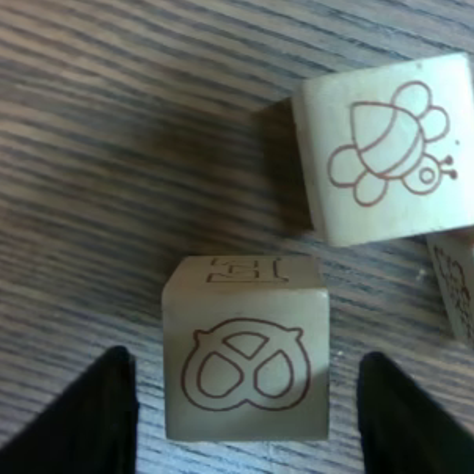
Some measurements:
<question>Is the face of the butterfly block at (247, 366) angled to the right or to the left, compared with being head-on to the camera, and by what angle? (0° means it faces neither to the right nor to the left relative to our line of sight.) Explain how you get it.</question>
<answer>Normal (right, down, forward): [-0.08, 0.06, -1.00]
Result: 3° to the left.</answer>
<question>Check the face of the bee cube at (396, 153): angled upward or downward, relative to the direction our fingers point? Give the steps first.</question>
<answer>Normal (right, down, forward): [-0.04, 0.17, -0.98]
Fingers: [0.05, -0.50, 0.87]
Result: Upward.</answer>
